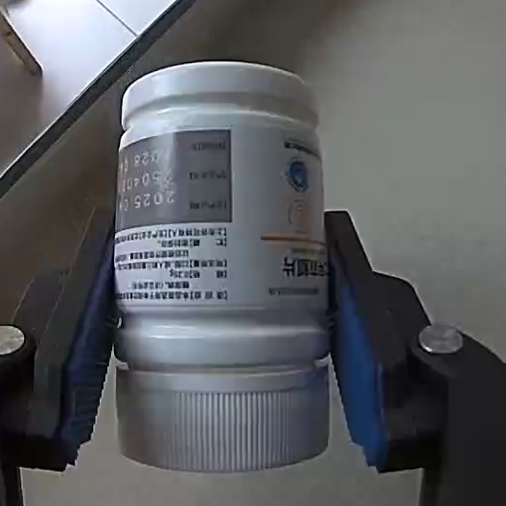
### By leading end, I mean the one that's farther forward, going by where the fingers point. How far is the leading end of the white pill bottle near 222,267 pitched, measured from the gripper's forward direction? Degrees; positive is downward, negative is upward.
-52

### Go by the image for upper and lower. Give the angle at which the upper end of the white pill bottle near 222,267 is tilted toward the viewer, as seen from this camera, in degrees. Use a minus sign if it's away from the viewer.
-5

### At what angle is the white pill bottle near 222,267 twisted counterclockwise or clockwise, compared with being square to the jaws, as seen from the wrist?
counterclockwise by 1 degree

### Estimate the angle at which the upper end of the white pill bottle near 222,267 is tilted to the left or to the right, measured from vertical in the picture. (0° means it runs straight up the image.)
to the left by 1 degree

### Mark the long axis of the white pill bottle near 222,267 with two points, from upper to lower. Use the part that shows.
219,62 and 225,471

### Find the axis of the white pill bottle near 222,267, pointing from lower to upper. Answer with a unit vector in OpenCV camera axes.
[-0.03, -0.99, 0.10]

